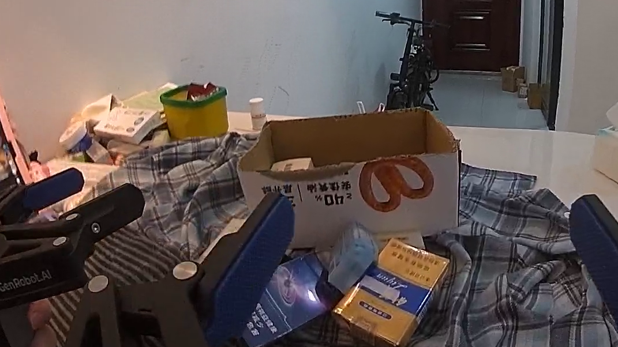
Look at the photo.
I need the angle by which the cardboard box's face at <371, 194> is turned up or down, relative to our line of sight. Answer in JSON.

{"direction": "down", "degrees": 30}

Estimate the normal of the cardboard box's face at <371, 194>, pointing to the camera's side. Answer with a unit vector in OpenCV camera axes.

x=-0.14, y=0.44, z=-0.88

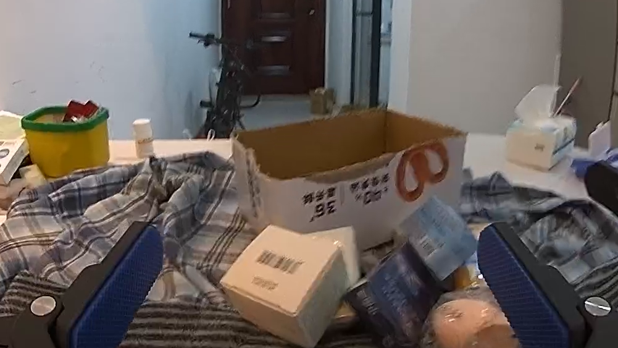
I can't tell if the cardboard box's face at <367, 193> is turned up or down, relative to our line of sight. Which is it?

Down.

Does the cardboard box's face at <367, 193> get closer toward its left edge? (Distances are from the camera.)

Yes.

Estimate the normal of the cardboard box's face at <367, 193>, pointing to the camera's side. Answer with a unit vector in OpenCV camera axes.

x=0.42, y=0.33, z=-0.84

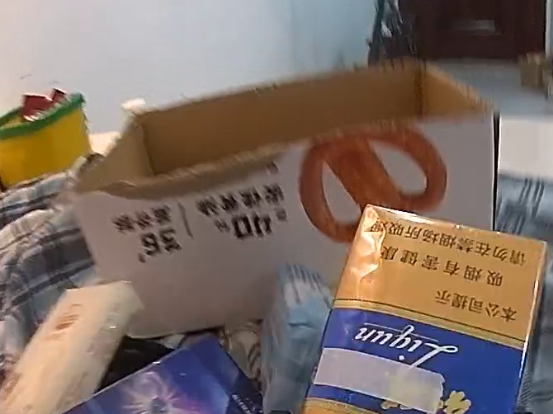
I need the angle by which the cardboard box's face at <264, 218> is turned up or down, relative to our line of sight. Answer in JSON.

{"direction": "down", "degrees": 26}

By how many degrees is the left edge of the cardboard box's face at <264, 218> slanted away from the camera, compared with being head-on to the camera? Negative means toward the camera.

4

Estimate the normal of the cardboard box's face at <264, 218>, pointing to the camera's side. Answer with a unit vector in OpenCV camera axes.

x=-0.05, y=0.41, z=-0.91

